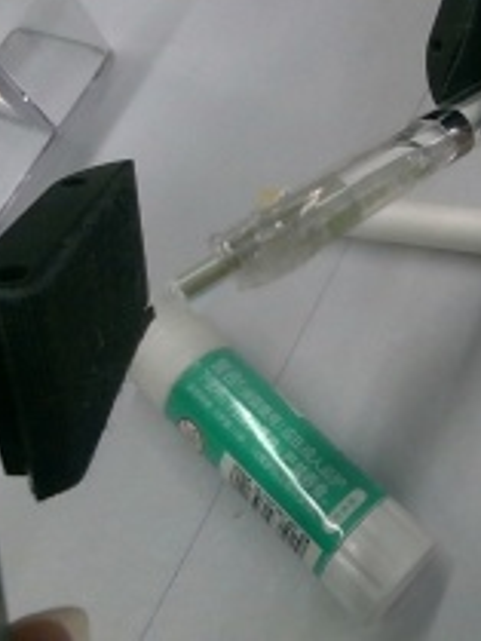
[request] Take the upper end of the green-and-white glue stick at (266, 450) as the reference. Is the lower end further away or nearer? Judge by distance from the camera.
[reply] Nearer.
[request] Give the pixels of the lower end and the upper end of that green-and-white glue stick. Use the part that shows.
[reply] (401, 590) and (141, 320)
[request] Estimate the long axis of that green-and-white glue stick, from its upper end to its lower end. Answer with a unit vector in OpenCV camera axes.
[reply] (0.64, 0.60, -0.48)
